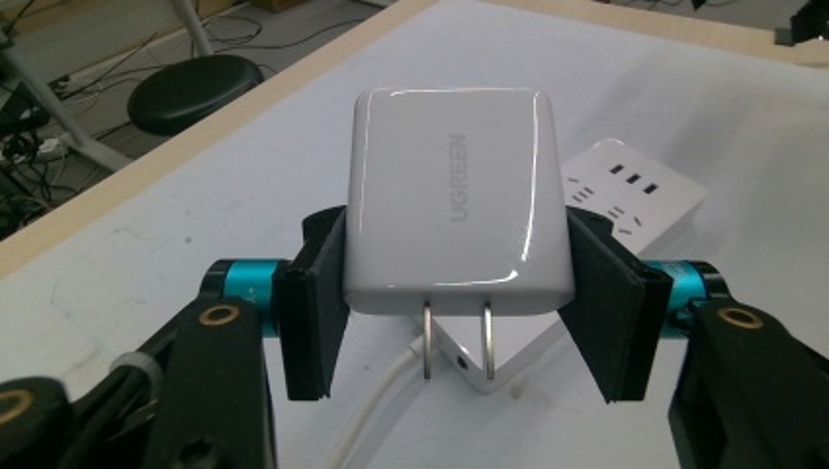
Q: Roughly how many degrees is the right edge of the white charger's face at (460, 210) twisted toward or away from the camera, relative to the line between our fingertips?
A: 1 degree toward the camera
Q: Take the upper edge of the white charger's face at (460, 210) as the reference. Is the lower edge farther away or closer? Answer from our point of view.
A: closer
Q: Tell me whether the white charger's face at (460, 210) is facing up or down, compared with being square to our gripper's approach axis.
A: up
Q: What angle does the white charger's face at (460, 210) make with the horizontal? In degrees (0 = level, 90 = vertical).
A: 20 degrees
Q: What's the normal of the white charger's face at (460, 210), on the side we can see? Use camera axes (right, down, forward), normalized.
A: (-0.02, -0.37, -0.93)
